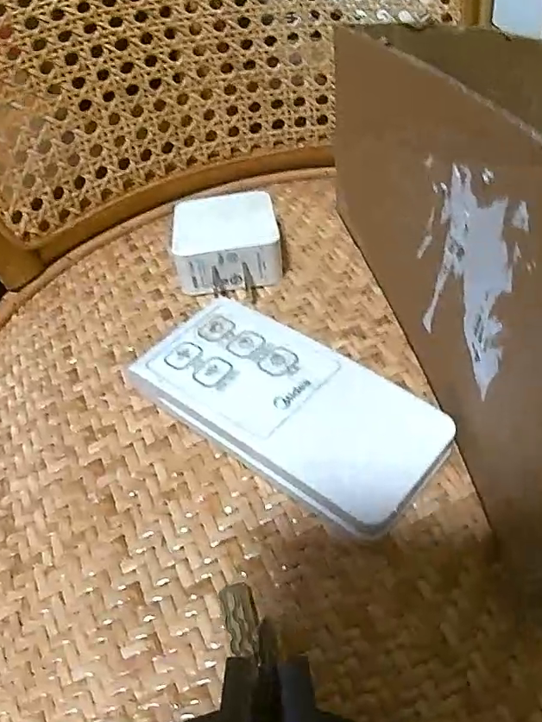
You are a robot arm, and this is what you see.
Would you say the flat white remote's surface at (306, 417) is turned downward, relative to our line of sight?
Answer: no
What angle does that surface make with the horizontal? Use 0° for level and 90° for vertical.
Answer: 1 degree
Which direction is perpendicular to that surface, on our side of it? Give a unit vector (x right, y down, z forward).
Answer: (-0.08, -0.70, -0.71)
